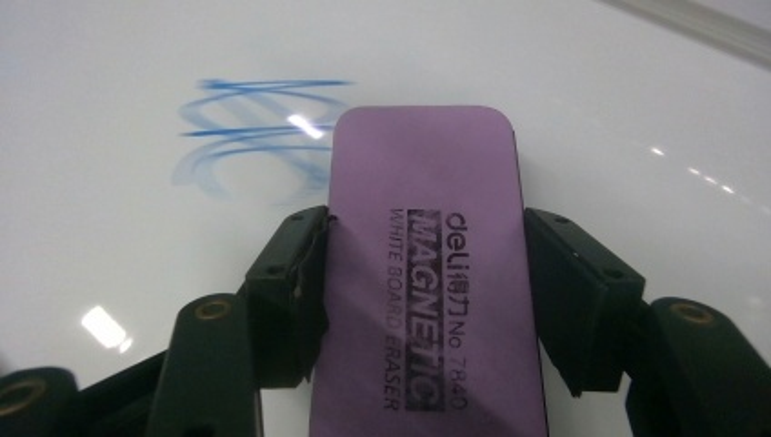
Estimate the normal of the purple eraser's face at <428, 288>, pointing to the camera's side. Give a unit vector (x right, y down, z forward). x=-0.06, y=-0.31, z=-0.95
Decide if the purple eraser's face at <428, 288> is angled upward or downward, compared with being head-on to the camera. up
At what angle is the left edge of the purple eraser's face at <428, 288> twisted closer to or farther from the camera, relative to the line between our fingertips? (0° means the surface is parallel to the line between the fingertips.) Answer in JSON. {"direction": "farther", "degrees": 4}
